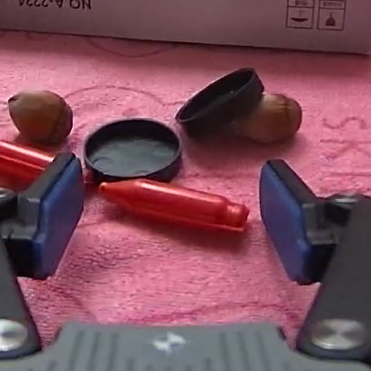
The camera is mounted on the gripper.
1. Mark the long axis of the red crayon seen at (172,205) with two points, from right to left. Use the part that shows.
(248,219) and (97,188)
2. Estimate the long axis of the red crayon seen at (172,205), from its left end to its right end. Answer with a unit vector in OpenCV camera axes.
x=0.94, y=0.18, z=-0.27
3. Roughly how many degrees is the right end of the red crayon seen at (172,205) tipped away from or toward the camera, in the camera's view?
toward by 17 deg
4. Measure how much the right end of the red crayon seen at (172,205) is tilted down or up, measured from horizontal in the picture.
down by 12 deg
